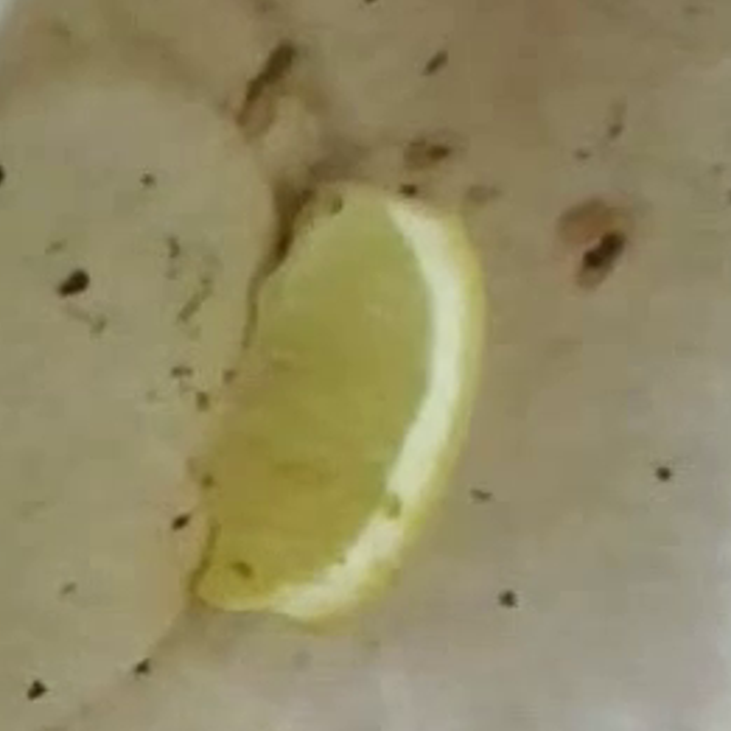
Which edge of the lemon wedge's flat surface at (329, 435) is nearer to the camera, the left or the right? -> the right edge
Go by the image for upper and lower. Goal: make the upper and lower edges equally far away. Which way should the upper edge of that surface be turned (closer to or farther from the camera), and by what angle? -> turn it farther from the camera by 7 degrees
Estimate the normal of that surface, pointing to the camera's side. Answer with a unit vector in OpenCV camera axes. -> x=-0.17, y=0.10, z=-0.98
